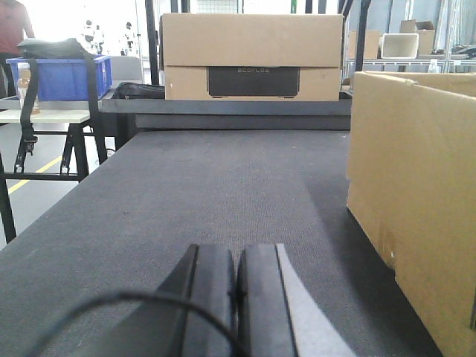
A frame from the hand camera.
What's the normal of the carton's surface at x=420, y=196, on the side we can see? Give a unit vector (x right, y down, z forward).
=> x=-1.00, y=0.04, z=0.03
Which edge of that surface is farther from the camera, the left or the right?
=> left
